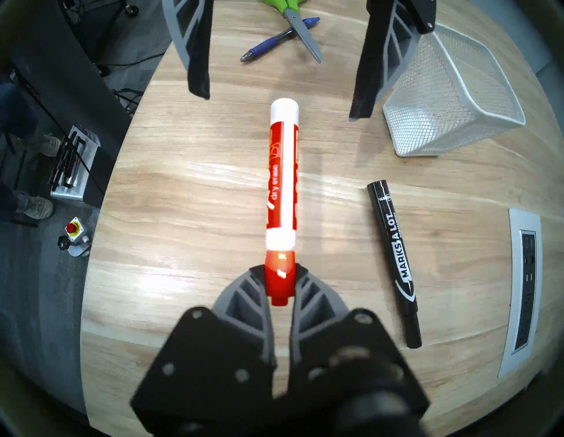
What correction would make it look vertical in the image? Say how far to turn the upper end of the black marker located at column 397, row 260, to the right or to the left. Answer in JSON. {"turn": "right", "degrees": 14}
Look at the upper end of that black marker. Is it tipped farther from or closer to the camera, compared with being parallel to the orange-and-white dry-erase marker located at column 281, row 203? Closer.
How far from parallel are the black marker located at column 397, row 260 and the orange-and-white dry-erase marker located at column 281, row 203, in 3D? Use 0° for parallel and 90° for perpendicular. 15°.
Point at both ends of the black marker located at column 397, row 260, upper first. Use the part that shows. column 375, row 181 and column 415, row 348
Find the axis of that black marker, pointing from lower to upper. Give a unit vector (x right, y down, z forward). [-0.23, -0.97, 0.13]
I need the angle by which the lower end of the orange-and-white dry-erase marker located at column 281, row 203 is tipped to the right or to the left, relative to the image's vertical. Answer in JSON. {"direction": "left", "degrees": 2}
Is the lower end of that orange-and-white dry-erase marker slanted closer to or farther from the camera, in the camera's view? Closer.
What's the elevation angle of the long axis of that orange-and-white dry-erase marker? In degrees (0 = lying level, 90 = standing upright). 0°.
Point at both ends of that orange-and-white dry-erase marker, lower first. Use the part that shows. column 278, row 305 and column 285, row 98
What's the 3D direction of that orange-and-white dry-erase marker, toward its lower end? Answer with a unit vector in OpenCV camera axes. [-0.03, 0.98, -0.18]
